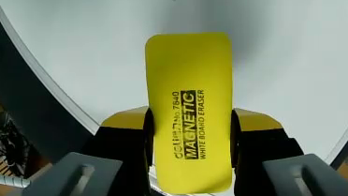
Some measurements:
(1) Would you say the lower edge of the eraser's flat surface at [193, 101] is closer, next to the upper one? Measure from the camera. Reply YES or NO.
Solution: NO
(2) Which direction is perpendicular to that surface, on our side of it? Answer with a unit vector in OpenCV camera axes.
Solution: [-0.08, 0.16, -0.98]
